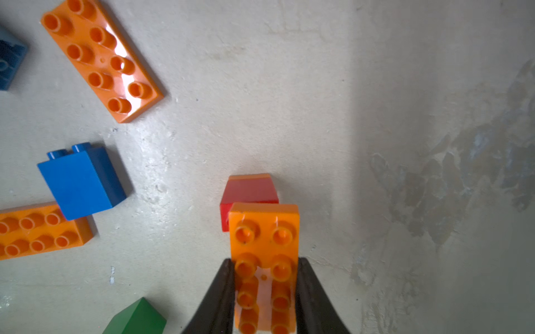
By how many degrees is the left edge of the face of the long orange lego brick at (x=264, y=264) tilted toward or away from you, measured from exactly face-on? 2 degrees away from me
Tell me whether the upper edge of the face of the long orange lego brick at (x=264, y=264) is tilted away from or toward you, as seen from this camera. toward me
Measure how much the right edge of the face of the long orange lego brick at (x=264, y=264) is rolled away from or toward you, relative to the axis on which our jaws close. 1 degree toward me
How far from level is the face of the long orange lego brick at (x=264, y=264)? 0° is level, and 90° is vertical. 9 degrees
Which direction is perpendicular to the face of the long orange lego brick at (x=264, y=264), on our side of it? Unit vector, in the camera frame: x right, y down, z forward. [-0.01, 0.14, -0.99]
